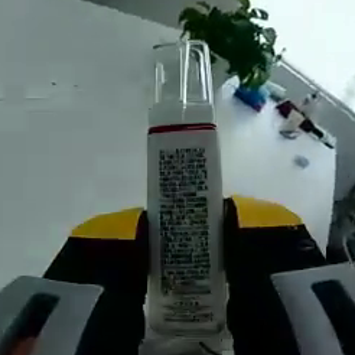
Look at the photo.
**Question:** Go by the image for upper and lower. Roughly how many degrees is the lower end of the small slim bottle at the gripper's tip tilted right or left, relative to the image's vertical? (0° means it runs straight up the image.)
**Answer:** right by 1°

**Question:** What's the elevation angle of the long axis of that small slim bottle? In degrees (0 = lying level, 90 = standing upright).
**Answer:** 40°

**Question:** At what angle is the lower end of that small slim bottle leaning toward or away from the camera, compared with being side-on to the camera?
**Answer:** 0°

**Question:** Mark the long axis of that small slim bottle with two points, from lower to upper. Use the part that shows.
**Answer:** (186, 337) and (181, 41)

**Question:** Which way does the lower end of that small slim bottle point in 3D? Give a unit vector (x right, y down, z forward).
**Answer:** (0.02, 1.00, -0.04)

